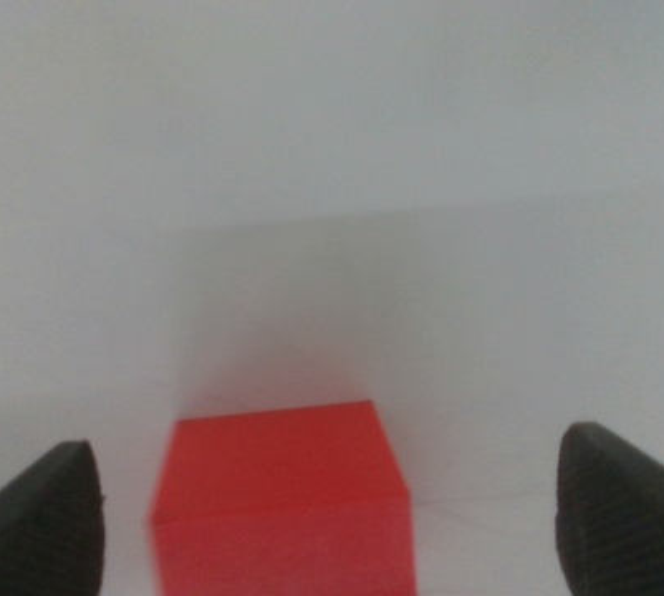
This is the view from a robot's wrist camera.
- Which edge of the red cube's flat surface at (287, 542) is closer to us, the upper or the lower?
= upper
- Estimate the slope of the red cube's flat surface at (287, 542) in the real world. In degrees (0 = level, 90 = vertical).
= 2°
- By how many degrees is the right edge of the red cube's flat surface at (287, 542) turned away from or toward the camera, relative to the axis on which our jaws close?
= 4° away
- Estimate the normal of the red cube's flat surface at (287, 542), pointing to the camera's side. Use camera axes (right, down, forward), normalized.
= x=0.09, y=0.16, z=-0.98
